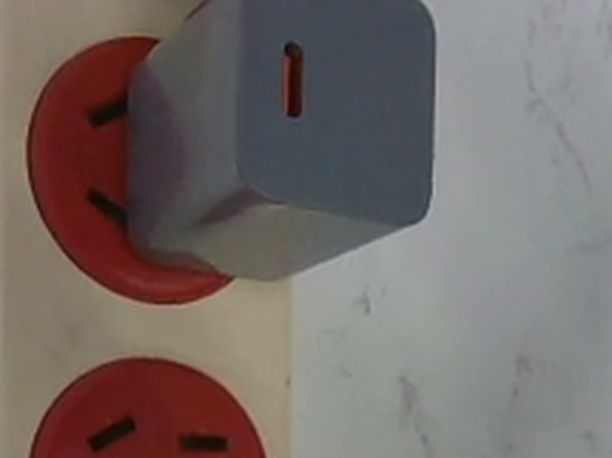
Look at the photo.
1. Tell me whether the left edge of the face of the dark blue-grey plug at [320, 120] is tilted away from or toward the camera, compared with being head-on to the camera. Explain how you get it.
Normal (right, down, forward): x=0.48, y=-0.21, z=-0.85
Result: toward the camera
